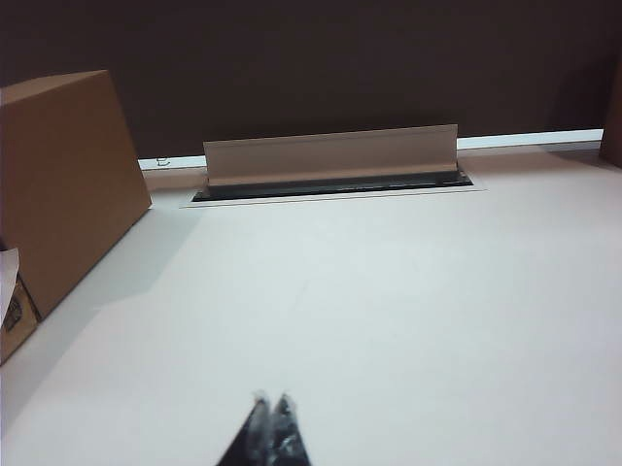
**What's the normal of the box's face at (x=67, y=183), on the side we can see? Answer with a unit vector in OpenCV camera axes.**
x=0.99, y=-0.05, z=-0.13

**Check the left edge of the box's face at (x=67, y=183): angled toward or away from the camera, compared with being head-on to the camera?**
Toward.

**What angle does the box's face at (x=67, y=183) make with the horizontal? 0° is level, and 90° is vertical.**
89°.

